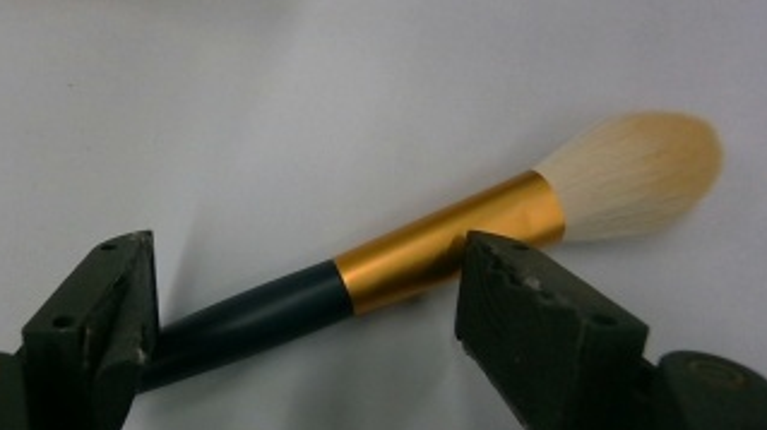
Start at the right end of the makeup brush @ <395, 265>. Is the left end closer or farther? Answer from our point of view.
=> Closer
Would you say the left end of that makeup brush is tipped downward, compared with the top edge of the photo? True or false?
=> True
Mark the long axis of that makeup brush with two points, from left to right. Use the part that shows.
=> <136, 367> and <715, 137>
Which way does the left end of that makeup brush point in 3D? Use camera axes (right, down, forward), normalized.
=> (-0.91, 0.37, -0.17)
